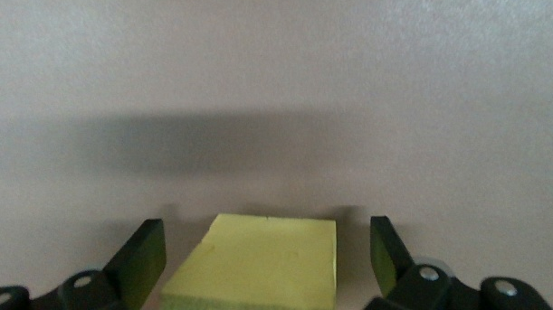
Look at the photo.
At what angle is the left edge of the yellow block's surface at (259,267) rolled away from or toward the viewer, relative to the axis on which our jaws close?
1 degree toward the viewer.
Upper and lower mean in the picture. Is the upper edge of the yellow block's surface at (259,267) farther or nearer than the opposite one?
Farther.
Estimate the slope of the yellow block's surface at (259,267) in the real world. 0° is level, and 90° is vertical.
87 degrees.
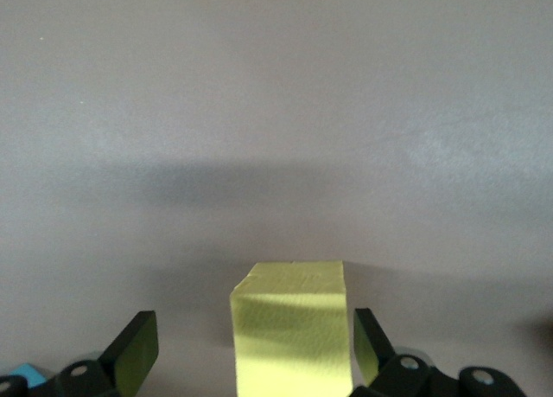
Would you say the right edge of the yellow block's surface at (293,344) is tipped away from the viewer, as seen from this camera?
No.
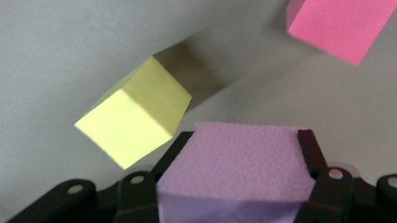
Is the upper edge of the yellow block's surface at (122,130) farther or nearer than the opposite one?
Nearer.
